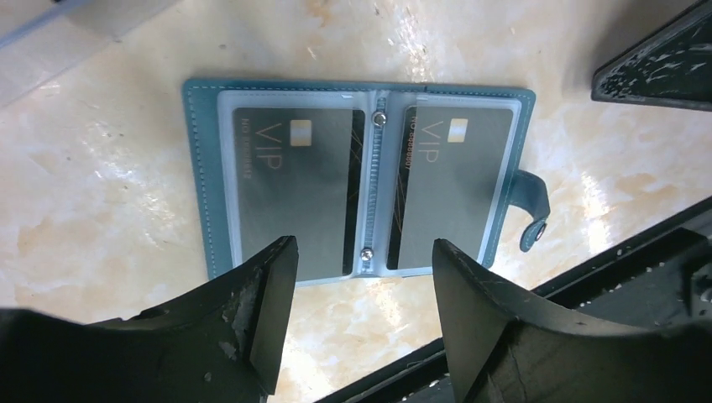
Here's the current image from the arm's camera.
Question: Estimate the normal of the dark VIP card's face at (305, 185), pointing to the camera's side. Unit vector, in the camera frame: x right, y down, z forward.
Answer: (0.24, 0.44, -0.87)

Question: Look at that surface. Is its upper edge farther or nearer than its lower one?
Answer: Nearer.

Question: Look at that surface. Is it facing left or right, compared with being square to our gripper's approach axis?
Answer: Right.

